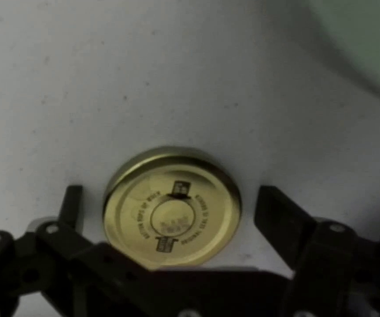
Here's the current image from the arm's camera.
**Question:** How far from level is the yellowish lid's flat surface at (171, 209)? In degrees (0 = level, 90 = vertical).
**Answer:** 1°.

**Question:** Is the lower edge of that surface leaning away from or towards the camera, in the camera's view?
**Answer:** Away from the camera.

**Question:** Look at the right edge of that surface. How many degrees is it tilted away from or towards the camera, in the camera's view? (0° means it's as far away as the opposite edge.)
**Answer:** Away from the camera by 13°.

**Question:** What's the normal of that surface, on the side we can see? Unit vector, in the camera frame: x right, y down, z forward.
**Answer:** [0.25, 0.37, -0.89]

